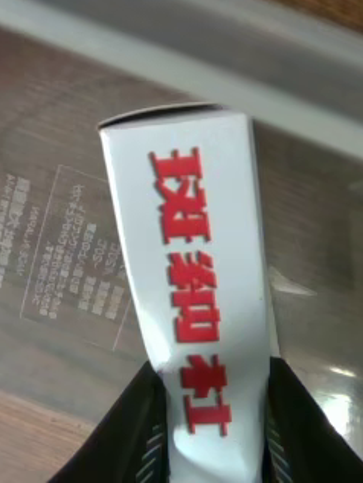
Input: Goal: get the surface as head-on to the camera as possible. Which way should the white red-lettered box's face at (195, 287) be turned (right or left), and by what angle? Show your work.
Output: Normal (right, down, forward): [-0.11, 0.29, -0.95]
Result: Turn it right by 5°.
